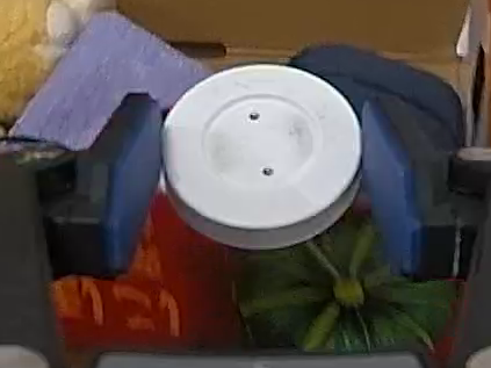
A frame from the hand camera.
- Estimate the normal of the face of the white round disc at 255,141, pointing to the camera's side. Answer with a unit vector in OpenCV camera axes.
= [-0.07, -0.47, -0.88]
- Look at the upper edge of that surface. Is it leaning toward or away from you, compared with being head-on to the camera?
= away
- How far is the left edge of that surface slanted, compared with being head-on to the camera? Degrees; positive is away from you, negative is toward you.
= 4
